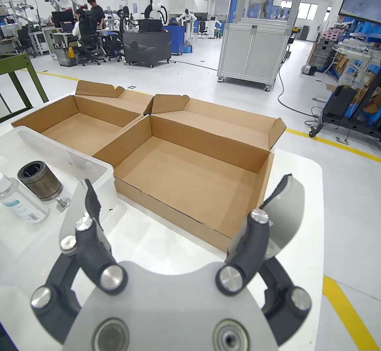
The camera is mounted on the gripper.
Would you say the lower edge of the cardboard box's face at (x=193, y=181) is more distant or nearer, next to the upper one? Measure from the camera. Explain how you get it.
Normal (right, down, forward): [0.05, -0.65, -0.76]
Result: Nearer
